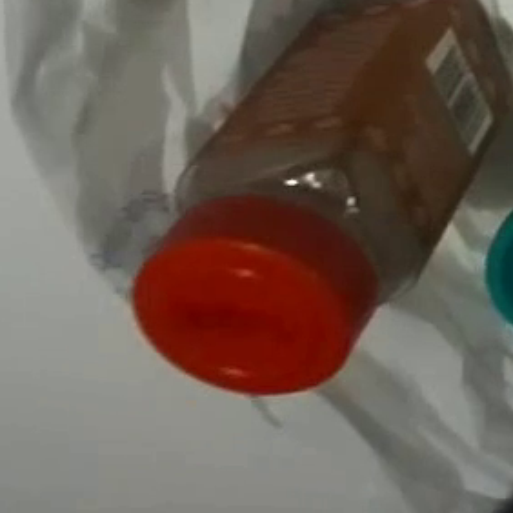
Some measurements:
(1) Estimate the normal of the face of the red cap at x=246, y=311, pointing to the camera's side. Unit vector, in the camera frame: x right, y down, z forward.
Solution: (-0.37, 0.61, -0.71)
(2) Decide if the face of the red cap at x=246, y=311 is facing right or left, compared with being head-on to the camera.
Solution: Left
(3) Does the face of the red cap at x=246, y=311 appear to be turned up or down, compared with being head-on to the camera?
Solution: Down
